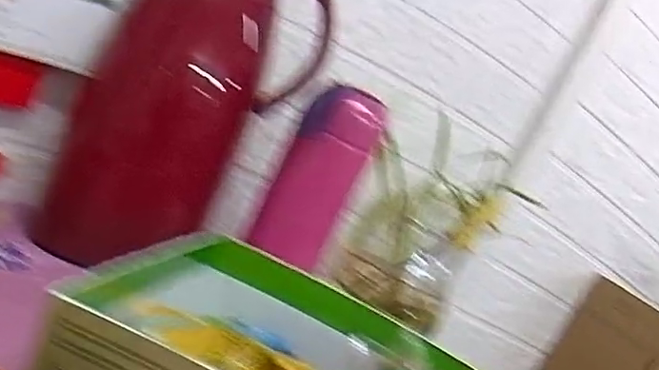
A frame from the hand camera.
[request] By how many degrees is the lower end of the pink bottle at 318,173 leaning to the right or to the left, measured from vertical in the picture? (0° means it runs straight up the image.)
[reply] 26 degrees left
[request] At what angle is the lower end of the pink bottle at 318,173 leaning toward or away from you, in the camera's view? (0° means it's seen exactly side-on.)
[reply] 5 degrees away
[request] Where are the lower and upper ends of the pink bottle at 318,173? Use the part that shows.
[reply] 278,259 and 359,89
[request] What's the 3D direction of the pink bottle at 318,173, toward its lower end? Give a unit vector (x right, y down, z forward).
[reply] x=-0.42, y=0.90, z=0.09
